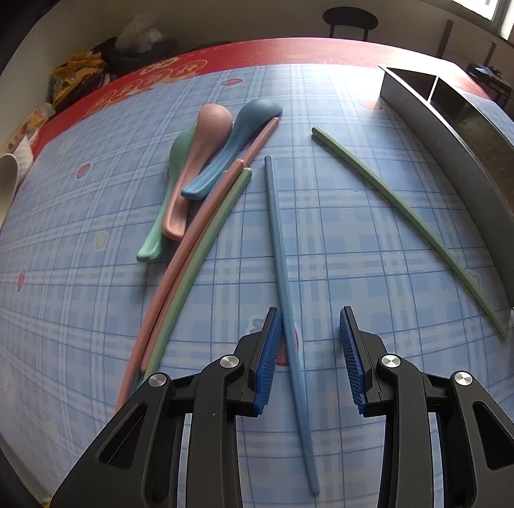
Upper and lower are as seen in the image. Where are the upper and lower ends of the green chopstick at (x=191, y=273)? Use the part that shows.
(x=250, y=169) and (x=148, y=383)
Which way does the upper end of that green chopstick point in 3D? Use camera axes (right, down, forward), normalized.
(0.40, -0.86, 0.32)
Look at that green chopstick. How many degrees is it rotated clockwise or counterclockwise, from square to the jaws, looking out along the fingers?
clockwise by 23°
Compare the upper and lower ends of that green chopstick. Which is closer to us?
the lower end
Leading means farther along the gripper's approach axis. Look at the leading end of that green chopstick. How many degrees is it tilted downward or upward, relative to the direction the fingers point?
upward by 52°
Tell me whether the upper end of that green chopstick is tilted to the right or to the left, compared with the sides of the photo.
to the right
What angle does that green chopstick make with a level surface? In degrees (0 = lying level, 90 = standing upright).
1°
